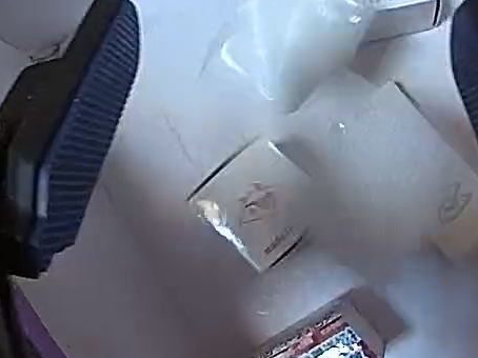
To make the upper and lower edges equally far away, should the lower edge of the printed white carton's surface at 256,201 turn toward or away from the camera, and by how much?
turn it 2 degrees away from the camera
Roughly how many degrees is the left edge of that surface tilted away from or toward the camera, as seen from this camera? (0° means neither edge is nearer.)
15 degrees away
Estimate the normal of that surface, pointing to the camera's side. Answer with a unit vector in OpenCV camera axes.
(-0.28, -0.07, -0.96)
